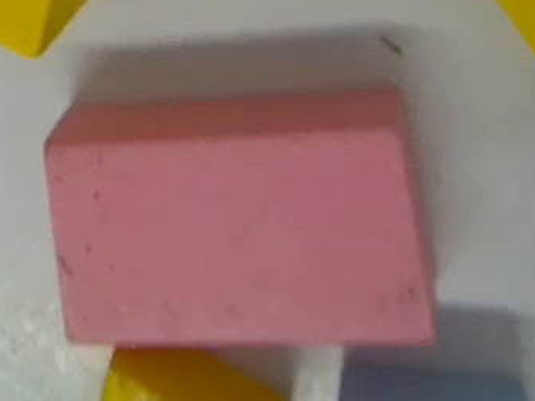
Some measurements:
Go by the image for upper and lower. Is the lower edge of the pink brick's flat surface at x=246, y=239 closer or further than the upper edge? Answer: Further.
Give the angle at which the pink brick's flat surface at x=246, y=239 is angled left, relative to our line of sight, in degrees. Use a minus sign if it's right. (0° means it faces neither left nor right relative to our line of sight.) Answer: 10
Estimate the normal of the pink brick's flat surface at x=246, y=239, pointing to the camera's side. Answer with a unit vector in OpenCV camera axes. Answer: x=-0.14, y=0.44, z=-0.89
